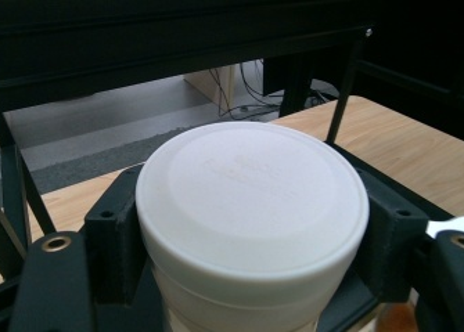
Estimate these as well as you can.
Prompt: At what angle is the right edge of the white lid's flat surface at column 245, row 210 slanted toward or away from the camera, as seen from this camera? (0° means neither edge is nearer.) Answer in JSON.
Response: {"direction": "away", "degrees": 6}

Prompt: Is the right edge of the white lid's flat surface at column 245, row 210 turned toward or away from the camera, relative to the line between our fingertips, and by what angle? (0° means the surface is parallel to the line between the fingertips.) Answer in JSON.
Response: {"direction": "none", "degrees": 0}

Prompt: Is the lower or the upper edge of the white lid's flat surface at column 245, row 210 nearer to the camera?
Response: Lower.

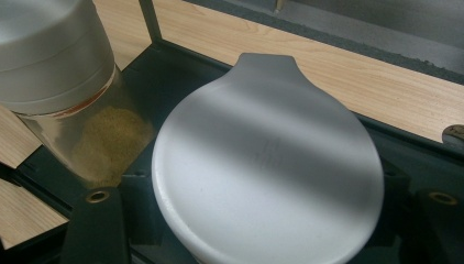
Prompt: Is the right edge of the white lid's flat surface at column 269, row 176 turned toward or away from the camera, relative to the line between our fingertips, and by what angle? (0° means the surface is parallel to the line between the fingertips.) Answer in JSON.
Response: {"direction": "toward", "degrees": 1}

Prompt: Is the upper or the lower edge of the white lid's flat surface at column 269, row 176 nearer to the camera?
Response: Lower.

